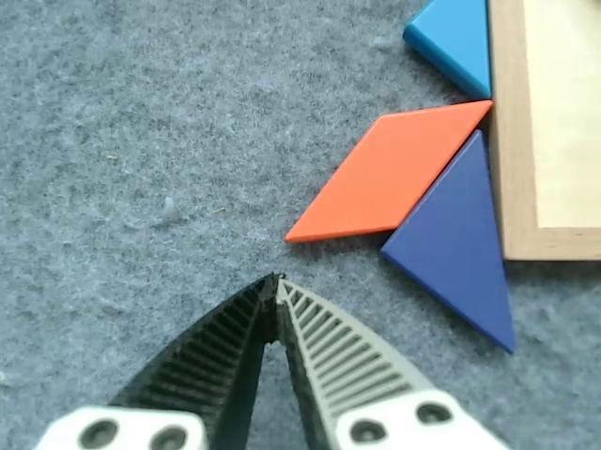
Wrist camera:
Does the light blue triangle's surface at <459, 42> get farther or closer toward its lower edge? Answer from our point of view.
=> closer
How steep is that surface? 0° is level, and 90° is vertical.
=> 2°
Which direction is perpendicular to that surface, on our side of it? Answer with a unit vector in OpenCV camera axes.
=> [-0.08, -0.09, -0.99]
